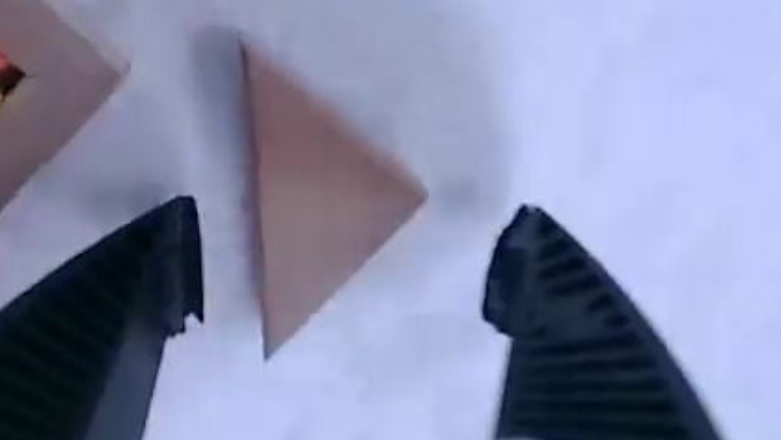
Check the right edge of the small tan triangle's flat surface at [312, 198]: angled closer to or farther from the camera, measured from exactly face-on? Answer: Farther
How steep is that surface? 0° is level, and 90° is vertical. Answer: 1°
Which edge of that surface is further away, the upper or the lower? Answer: The lower edge
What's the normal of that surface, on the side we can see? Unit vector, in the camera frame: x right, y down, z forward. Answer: (0.22, 0.44, -0.87)
